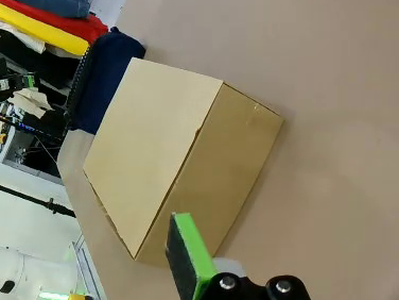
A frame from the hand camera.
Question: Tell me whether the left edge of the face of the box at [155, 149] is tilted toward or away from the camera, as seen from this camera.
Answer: away

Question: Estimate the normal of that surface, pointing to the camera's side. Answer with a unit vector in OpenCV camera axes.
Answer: (-0.76, -0.34, -0.56)

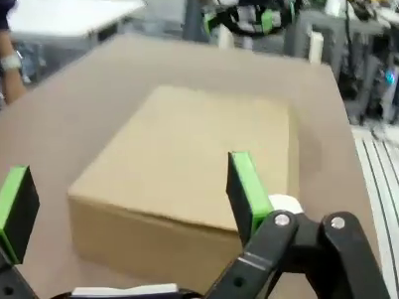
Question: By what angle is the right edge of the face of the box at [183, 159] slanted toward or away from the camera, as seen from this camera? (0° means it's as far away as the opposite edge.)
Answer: away by 7°

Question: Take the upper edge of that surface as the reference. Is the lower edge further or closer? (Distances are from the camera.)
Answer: closer

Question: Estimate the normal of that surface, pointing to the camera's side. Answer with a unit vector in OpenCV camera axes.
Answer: (0.09, -0.83, -0.56)

